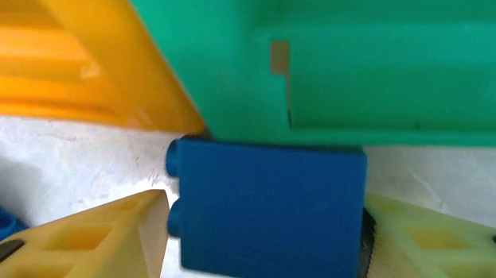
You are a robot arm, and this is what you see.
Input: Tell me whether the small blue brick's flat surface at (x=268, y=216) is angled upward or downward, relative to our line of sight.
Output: down
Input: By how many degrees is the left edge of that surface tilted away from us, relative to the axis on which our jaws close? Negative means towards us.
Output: 8
